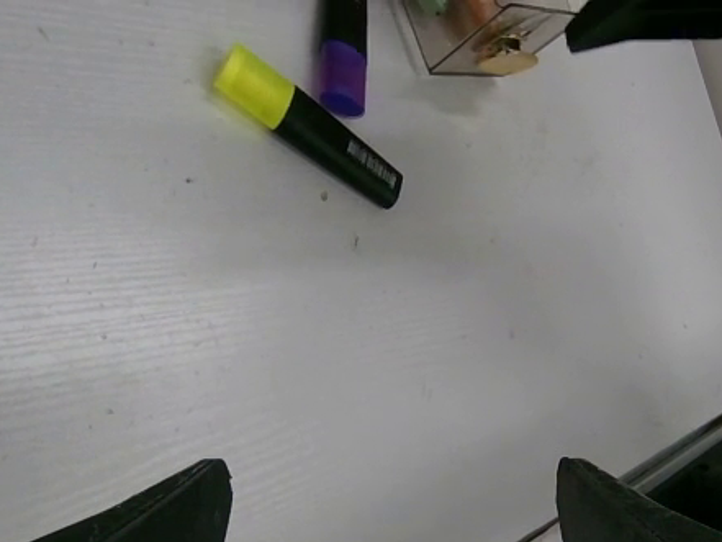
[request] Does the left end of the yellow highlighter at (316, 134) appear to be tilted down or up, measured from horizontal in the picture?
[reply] up
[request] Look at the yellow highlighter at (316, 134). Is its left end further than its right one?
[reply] no
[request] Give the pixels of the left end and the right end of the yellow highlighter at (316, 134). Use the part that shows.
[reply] (223, 66) and (400, 195)
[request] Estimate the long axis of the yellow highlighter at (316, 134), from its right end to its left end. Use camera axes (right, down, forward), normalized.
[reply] x=-0.76, y=-0.45, z=-0.47
